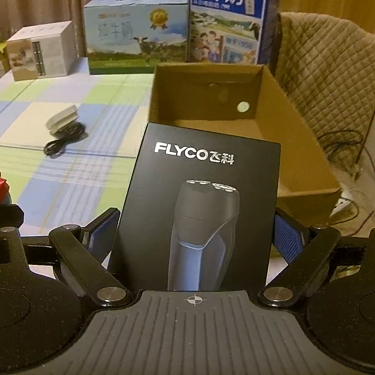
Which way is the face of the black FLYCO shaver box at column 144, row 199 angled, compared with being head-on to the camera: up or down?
up

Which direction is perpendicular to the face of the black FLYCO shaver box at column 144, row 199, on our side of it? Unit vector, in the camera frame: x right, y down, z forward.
(-0.01, -0.29, -0.96)

